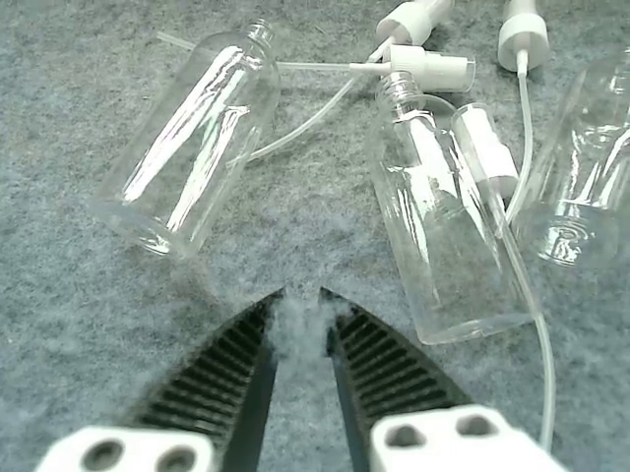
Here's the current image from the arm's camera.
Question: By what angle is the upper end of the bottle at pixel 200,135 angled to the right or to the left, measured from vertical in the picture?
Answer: To the right by 30 deg

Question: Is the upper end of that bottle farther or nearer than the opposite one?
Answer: Farther

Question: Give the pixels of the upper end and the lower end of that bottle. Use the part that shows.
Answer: 264,22 and 137,244

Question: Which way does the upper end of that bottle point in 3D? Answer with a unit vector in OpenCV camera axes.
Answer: (0.35, -0.86, 0.37)

